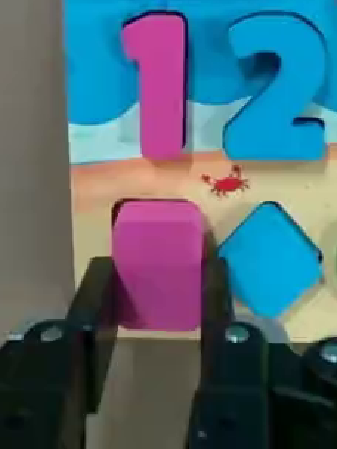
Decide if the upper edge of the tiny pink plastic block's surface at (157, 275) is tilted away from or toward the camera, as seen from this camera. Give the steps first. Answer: Normal (right, down, forward): [-0.05, 0.35, -0.94]
Result: Toward
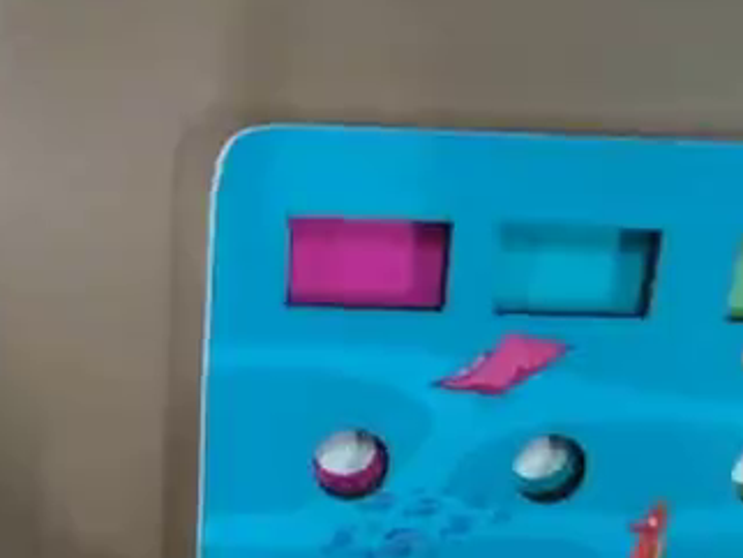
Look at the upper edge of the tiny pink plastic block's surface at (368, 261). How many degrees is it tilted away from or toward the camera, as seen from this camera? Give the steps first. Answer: Normal (right, down, forward): [0.21, 0.19, -0.96]
Result: 10 degrees toward
